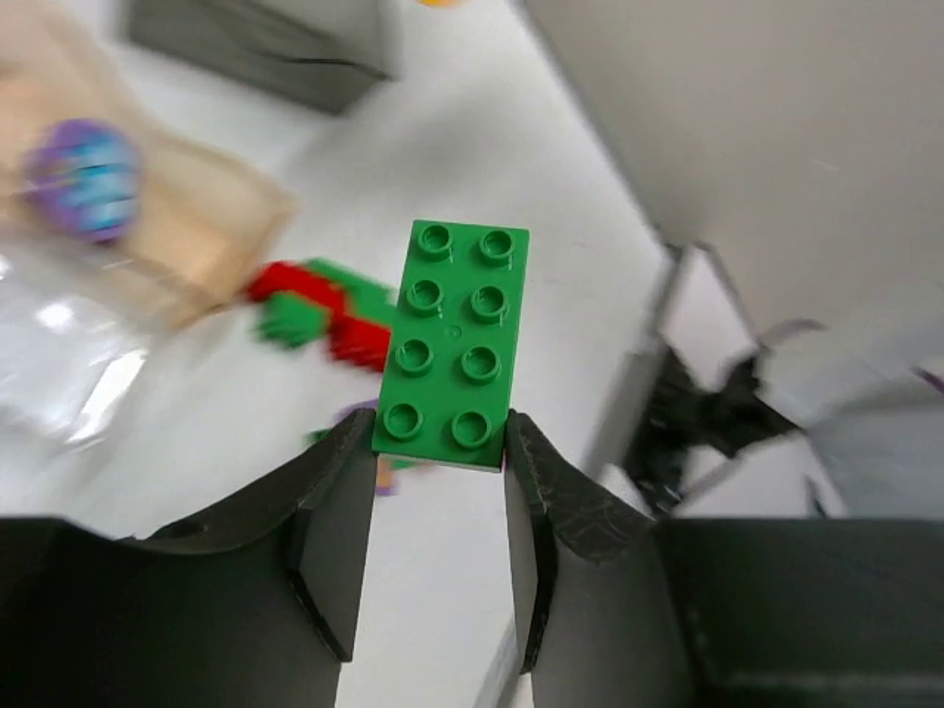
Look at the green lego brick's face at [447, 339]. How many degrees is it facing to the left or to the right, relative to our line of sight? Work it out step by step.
Normal (right, down, forward): (-0.03, -0.38, -0.92)
Result: 4° left
